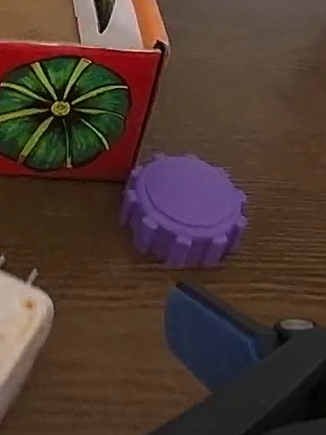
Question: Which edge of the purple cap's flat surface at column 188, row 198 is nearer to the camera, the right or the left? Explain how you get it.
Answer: Normal (right, down, forward): [0.25, -0.65, -0.72]
Result: the left edge

